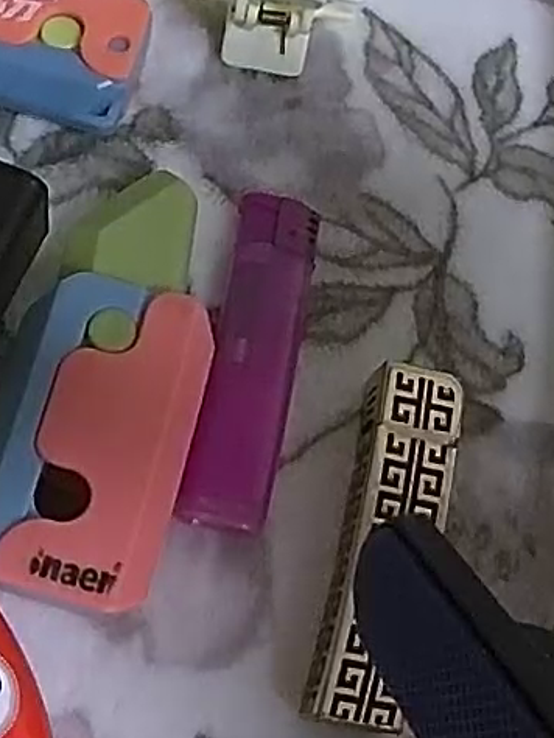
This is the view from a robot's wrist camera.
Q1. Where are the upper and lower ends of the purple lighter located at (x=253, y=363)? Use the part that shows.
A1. (x=281, y=195) and (x=219, y=529)

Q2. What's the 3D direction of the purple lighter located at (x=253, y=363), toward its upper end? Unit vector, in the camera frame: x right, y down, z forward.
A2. x=0.16, y=-0.92, z=0.35

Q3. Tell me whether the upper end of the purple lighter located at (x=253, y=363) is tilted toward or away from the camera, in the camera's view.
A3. Away.

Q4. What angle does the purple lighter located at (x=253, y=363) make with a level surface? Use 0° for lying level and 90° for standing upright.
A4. 0°.

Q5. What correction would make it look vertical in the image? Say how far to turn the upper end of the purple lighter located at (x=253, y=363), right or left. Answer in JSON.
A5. {"turn": "left", "degrees": 11}

